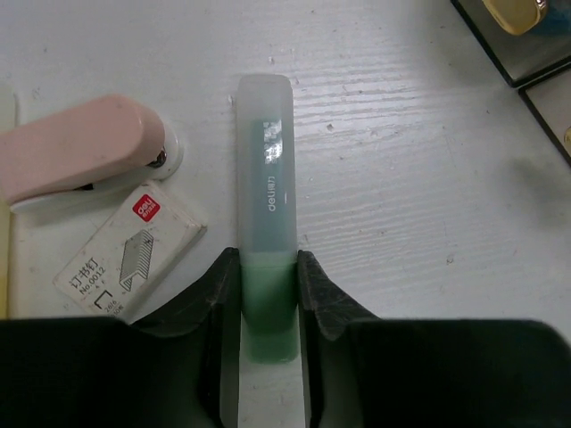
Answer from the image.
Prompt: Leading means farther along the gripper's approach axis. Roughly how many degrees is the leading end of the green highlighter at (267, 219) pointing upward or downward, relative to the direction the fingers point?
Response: 36 degrees upward

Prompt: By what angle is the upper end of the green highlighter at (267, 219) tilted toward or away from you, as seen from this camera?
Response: 3 degrees away from me

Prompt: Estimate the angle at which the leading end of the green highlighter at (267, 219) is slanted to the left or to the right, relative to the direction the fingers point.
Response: 1 degree to the left

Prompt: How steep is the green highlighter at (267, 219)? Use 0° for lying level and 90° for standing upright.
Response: 3 degrees

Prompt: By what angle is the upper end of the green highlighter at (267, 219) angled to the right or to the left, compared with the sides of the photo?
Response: 1 degree to the left

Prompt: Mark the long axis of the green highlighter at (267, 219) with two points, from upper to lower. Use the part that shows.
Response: (264, 75) and (271, 363)

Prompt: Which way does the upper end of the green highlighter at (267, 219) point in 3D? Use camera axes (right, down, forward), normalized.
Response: [-0.02, -1.00, 0.06]

